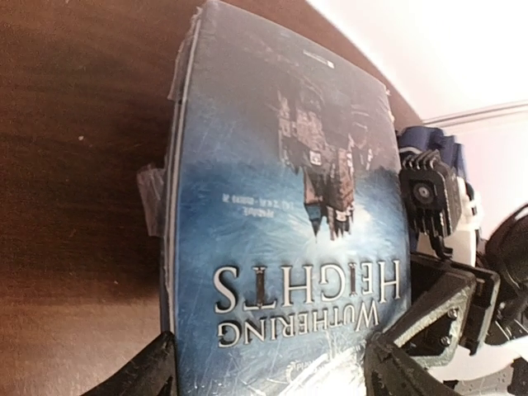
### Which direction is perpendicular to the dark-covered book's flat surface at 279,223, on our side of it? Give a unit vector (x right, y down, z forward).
[0.50, -0.20, -0.84]

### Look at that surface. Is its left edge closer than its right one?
yes

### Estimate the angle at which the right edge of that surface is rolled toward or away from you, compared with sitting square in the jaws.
away by 32 degrees

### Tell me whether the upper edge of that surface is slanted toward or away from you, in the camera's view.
away

